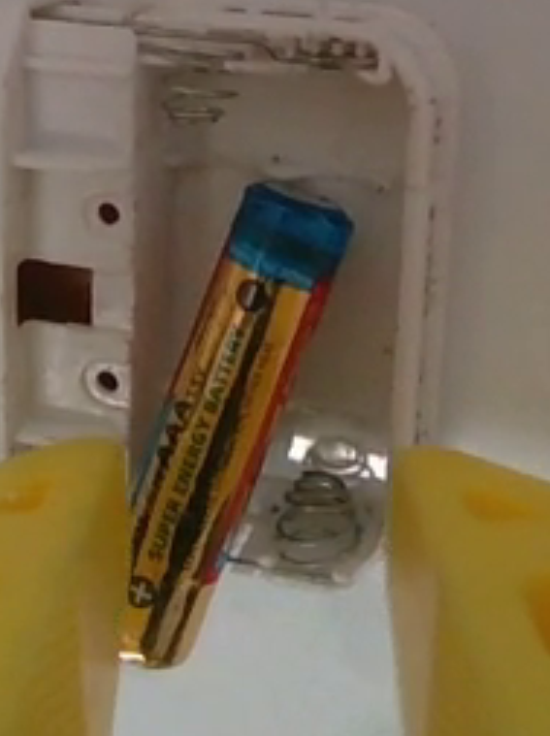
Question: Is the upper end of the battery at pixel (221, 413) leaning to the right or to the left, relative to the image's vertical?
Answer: right

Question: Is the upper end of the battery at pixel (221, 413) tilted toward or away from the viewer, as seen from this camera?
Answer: toward

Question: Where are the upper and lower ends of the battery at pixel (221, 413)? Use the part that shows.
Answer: (294, 189) and (139, 662)

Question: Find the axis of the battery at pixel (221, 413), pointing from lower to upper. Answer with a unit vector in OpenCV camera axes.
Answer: (0.31, -0.89, -0.34)

